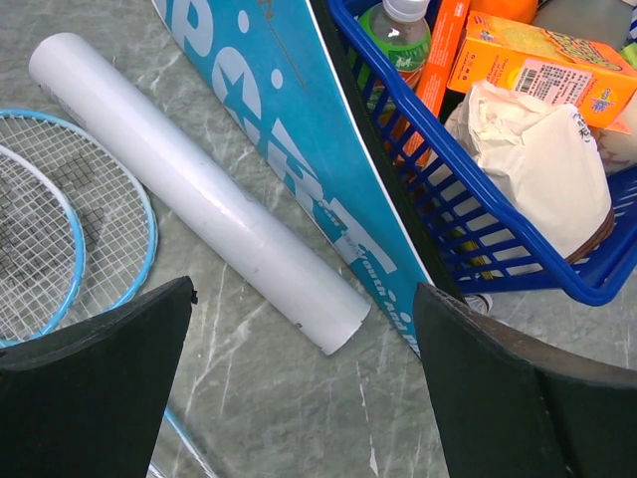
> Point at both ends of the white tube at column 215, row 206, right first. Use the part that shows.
column 353, row 333 and column 39, row 44
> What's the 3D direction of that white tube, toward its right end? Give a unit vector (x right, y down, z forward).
[0.74, 0.68, -0.02]
